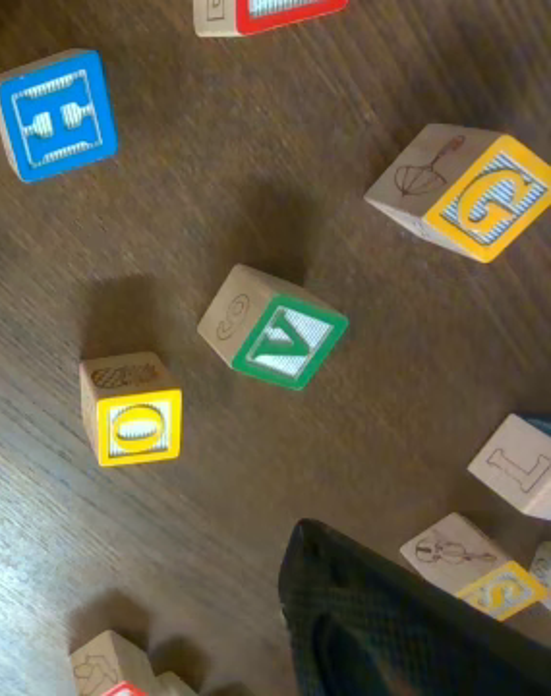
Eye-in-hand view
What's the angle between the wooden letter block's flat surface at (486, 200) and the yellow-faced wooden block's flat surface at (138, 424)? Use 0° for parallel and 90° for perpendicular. 4°
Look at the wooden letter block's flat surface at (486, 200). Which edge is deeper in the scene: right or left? the right edge
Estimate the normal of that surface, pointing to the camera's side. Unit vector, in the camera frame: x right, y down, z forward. [0.39, 0.44, -0.81]
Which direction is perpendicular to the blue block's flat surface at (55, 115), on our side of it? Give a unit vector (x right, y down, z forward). [0.43, 0.42, -0.80]
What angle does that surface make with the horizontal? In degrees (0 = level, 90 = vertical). 1°
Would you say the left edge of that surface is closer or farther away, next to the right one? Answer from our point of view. closer
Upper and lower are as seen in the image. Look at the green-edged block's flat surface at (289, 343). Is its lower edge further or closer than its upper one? further
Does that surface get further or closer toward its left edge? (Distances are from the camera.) closer
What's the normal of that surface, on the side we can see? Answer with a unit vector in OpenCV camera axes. [0.43, 0.43, -0.79]
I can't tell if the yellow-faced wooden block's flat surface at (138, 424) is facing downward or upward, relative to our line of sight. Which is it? downward
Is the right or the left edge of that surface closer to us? the left edge
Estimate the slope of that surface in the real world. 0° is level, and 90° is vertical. 1°
